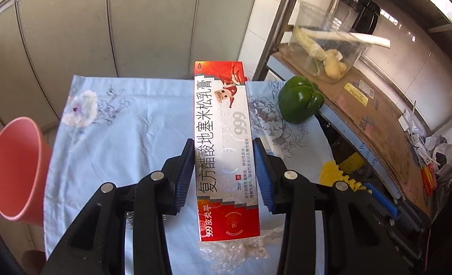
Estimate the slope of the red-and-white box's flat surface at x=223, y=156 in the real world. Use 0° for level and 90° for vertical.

21 degrees

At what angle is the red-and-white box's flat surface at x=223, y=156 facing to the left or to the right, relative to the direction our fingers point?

right by 3 degrees

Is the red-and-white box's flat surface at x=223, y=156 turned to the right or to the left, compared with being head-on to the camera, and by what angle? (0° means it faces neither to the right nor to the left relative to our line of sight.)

right by 3 degrees

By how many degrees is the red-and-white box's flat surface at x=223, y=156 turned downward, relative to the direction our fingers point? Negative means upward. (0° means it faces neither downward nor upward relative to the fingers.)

-40

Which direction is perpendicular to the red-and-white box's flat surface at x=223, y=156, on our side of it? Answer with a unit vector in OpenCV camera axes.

[0.06, -0.21, -0.97]

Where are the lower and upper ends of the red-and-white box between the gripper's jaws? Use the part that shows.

x=229, y=241 and x=219, y=60

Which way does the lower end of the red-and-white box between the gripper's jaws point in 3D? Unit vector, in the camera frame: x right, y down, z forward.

[0.05, 0.98, -0.21]

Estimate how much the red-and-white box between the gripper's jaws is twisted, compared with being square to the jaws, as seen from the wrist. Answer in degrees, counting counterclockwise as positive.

4

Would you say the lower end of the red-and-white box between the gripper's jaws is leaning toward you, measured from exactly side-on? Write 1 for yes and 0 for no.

1

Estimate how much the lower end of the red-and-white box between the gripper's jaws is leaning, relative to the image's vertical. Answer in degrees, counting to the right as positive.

3

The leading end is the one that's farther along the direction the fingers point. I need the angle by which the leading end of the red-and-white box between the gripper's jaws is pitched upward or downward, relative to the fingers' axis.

up by 50 degrees

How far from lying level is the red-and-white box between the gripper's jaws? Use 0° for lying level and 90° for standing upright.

18 degrees

